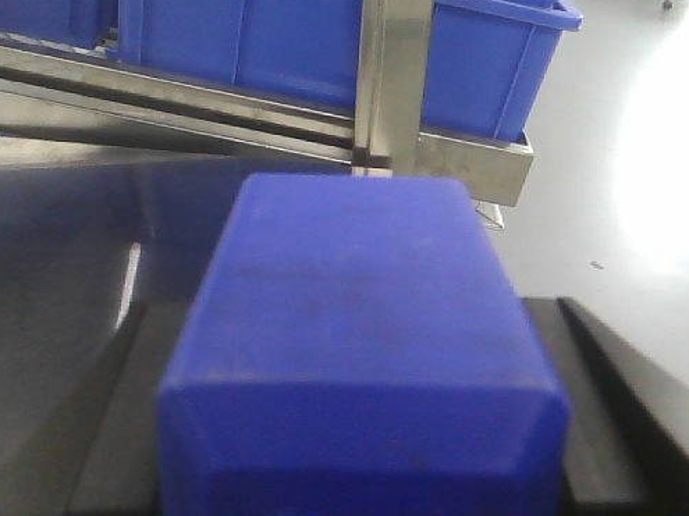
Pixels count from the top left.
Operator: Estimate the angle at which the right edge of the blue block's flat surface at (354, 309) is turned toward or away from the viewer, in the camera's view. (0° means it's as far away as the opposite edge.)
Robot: 0 deg
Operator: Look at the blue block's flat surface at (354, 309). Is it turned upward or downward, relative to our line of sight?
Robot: up
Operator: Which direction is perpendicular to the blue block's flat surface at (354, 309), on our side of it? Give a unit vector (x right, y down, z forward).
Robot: x=-0.01, y=-0.87, z=-0.50
